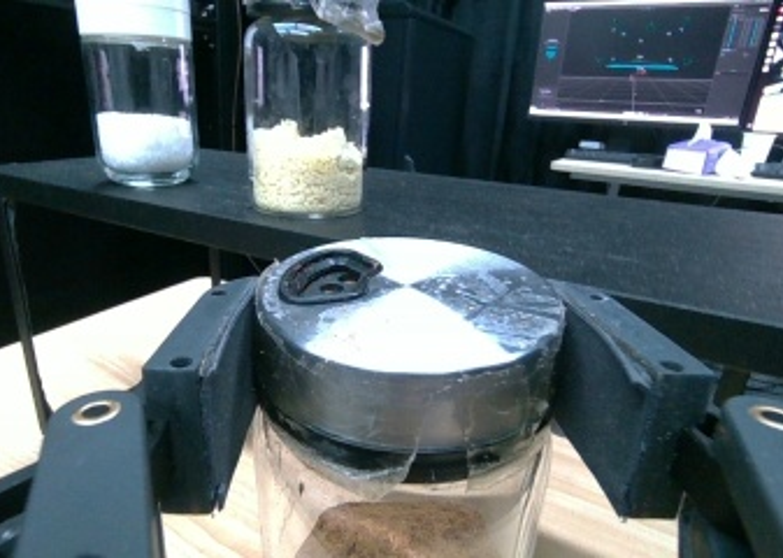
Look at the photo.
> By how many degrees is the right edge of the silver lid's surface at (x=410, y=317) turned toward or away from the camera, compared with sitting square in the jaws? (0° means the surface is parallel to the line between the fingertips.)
0 degrees
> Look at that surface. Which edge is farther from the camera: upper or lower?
upper
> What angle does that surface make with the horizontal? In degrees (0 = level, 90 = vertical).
5 degrees
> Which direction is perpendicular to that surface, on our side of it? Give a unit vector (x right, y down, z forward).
(0.04, -0.90, -0.42)
